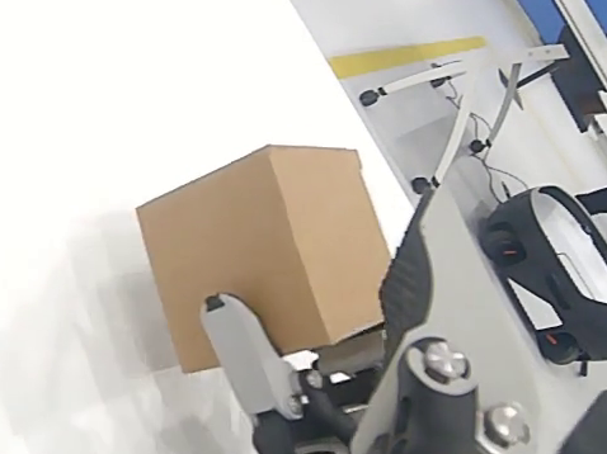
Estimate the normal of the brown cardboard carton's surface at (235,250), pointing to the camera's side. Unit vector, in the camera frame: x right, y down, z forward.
x=-0.42, y=0.09, z=-0.90
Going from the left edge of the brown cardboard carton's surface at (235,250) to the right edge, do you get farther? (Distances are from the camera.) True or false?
false
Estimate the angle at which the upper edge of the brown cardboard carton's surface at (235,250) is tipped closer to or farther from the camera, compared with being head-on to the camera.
8 degrees closer
